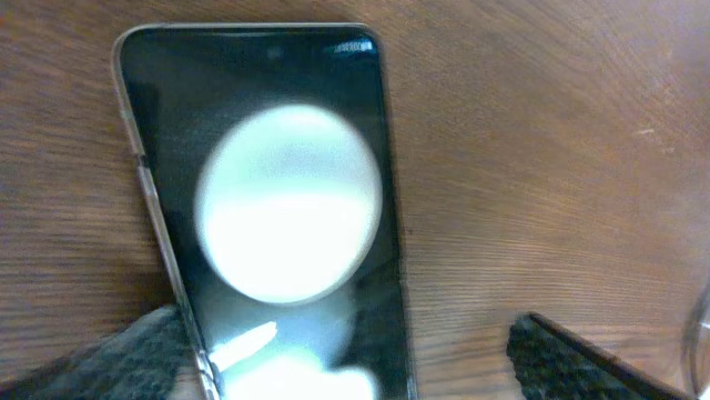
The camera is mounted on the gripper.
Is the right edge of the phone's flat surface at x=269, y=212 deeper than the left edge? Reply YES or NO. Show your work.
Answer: Normal (right, down, forward): (0.50, 0.16, -0.85)
Result: YES
